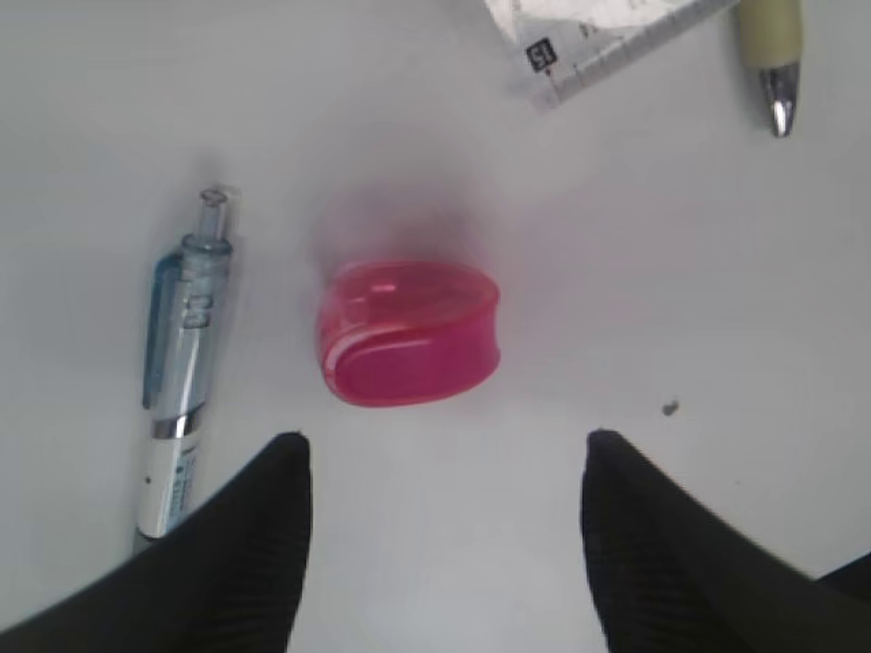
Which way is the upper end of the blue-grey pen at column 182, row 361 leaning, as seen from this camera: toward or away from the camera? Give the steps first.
Ends: upper column 203, row 187; lower column 158, row 547
Axis, lower to upper (right, down, forward): x=0.24, y=-0.88, z=-0.40
Result: toward the camera

